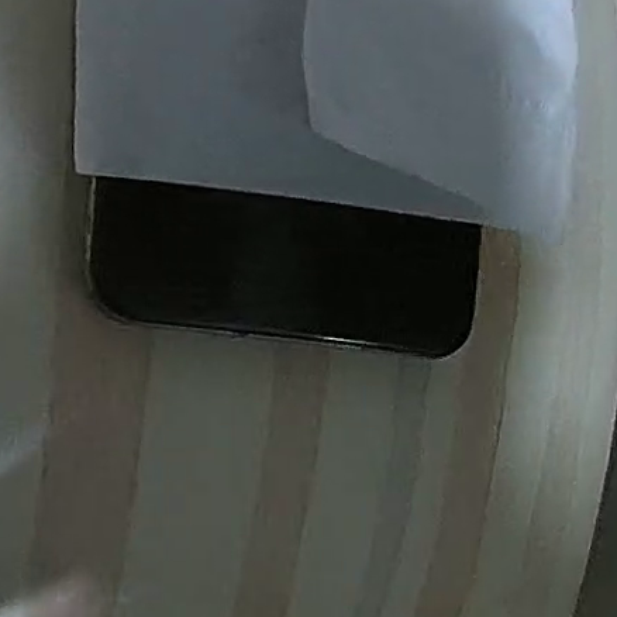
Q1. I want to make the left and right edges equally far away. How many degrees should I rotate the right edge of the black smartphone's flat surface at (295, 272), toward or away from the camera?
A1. turn it 33 degrees toward the camera

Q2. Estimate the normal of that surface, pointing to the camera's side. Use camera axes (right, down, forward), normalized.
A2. (0.55, 0.12, -0.82)

